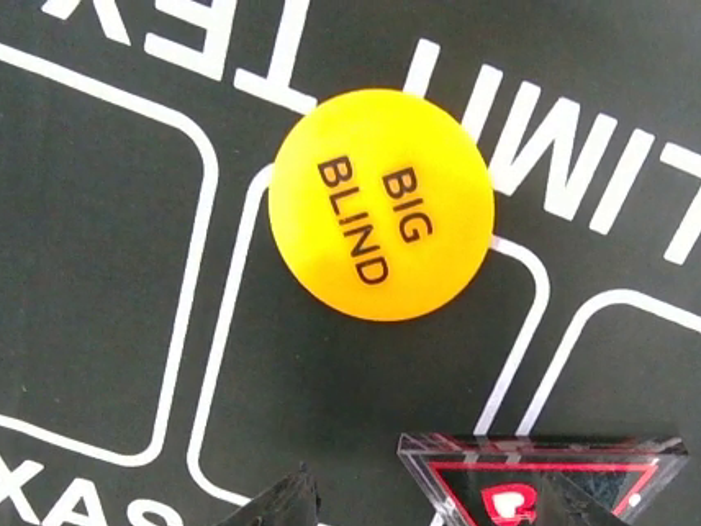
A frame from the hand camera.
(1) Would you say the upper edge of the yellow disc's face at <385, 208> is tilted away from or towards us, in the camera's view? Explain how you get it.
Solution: Normal (right, down, forward): [-0.17, 0.25, -0.96]
Result: towards
